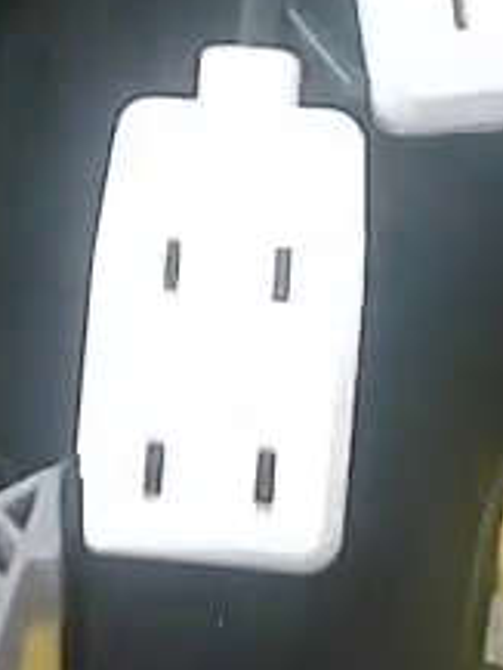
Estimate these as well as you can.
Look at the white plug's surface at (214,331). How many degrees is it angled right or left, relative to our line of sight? 2 degrees left.
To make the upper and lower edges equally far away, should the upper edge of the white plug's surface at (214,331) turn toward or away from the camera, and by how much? Turn it 2 degrees toward the camera.
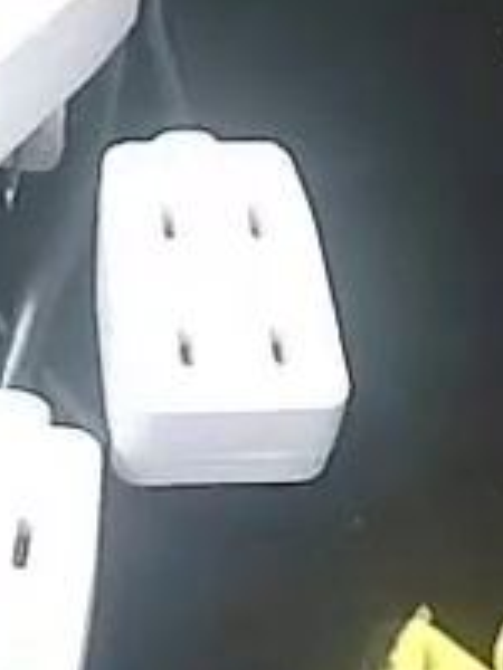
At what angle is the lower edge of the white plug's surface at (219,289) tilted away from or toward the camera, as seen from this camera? 41 degrees toward.
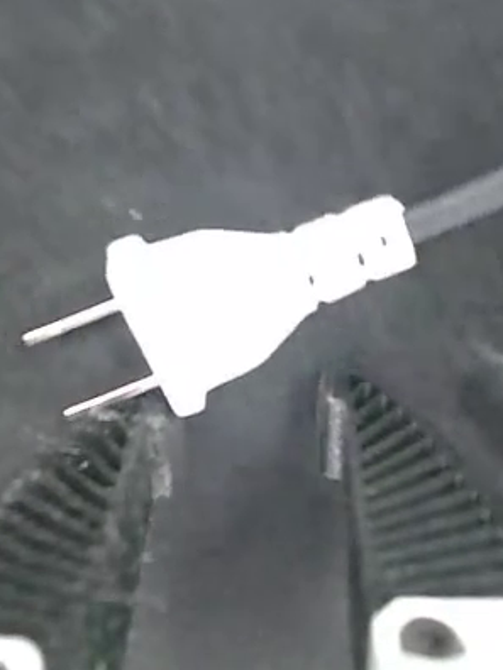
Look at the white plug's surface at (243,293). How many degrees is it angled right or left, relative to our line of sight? 7 degrees right.
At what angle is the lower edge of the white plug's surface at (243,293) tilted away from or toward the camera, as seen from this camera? 24 degrees away.
